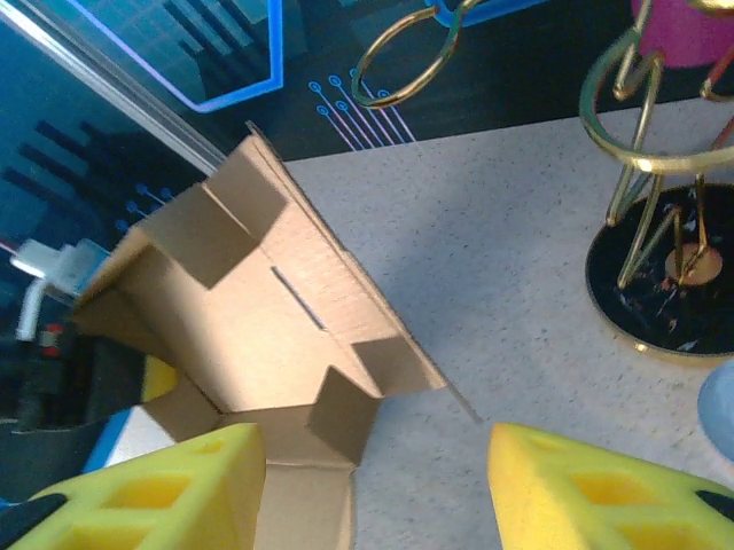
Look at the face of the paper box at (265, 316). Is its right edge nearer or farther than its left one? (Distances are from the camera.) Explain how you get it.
Normal (right, down, forward): [-0.47, 0.58, -0.67]
Result: Nearer.

